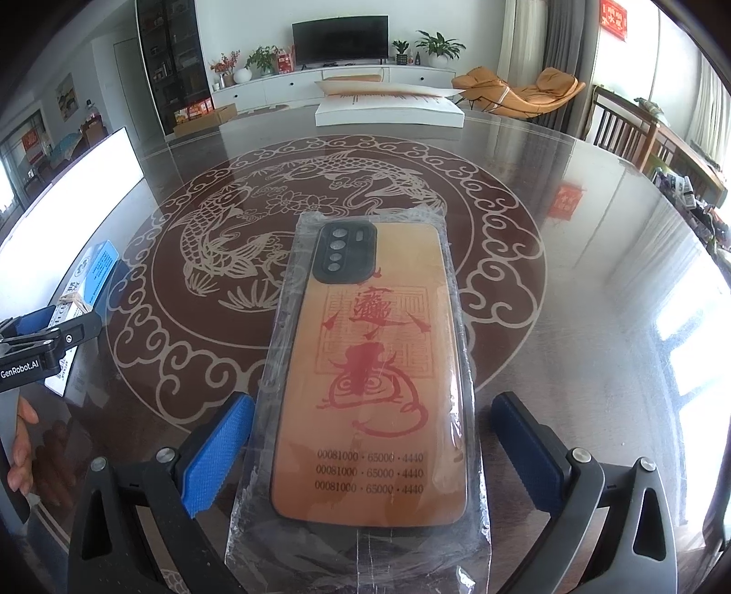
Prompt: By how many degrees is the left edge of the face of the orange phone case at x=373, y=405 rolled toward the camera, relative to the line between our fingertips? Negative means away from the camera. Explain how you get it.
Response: Normal (right, down, forward): x=-0.03, y=-0.63, z=-0.78
Line between the fingertips: x=1.00, y=0.00, z=-0.01
Result: -2

